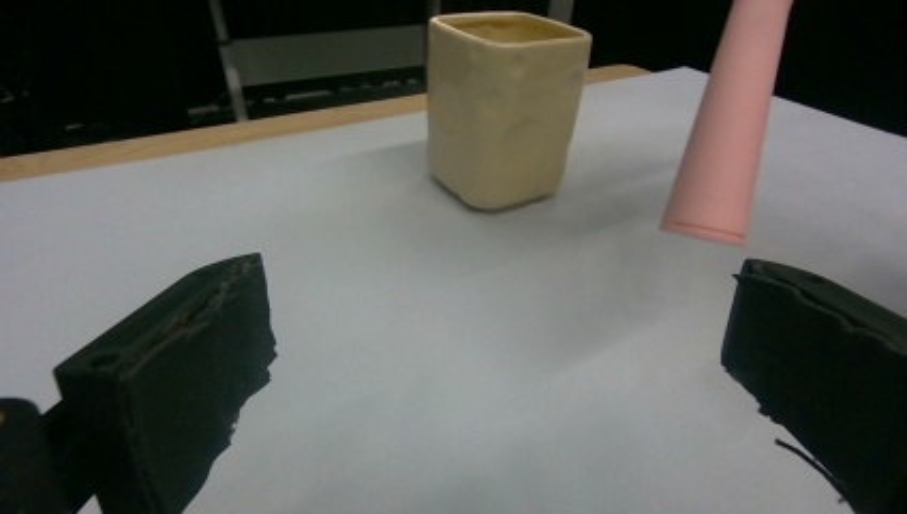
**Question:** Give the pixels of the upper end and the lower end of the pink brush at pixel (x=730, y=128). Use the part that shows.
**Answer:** (x=766, y=0) and (x=701, y=237)

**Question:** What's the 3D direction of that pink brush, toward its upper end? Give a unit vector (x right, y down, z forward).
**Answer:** (0.38, -0.89, 0.25)

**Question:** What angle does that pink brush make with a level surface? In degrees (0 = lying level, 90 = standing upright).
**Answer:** 34°.

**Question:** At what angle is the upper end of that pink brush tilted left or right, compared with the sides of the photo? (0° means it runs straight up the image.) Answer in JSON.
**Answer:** {"direction": "right", "degrees": 15}

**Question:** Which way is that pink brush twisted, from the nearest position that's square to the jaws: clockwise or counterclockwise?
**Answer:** Clockwise.

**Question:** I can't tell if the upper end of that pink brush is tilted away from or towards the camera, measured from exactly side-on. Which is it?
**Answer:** Away.

